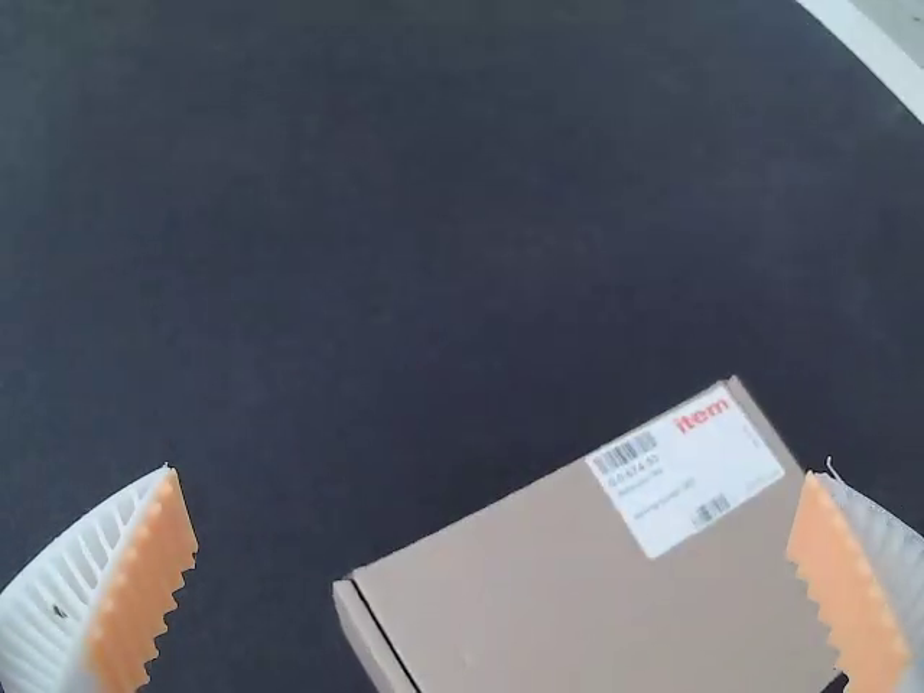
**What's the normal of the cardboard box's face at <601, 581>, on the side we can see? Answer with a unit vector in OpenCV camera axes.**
(0.10, -0.52, -0.85)

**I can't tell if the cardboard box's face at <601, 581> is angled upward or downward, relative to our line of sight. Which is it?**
up

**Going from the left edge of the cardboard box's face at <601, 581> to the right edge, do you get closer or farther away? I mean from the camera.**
farther away

